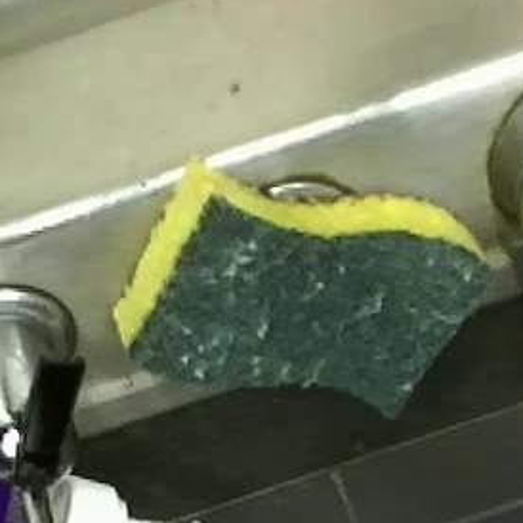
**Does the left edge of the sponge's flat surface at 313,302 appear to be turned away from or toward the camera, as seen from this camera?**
Toward

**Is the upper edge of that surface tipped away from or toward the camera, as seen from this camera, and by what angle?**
42° toward

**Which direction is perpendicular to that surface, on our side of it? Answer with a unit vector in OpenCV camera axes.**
x=0.23, y=0.62, z=-0.75

